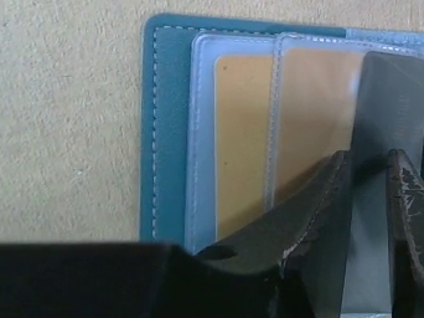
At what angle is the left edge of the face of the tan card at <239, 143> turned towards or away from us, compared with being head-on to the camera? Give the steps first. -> Normal (right, down, forward): [0.15, 0.26, -0.95]
Result: Towards by 12 deg
